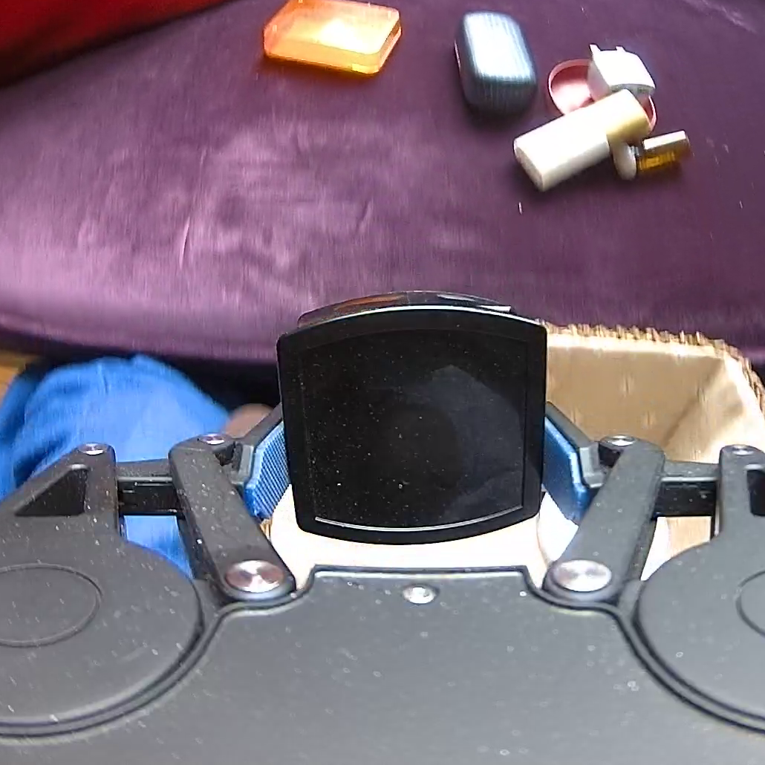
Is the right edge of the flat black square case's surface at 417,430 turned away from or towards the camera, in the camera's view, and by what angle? 3 degrees away from the camera
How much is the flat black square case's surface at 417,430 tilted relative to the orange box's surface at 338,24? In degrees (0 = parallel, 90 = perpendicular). 33 degrees
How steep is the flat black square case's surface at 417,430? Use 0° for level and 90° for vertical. 35 degrees
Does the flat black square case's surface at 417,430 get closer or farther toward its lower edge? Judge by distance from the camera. Farther
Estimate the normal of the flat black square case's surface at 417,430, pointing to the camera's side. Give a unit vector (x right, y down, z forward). (-0.01, 0.28, -0.96)
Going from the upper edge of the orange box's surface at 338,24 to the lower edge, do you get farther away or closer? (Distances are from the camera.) Closer
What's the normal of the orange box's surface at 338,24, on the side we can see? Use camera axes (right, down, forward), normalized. (0.00, -0.29, -0.96)
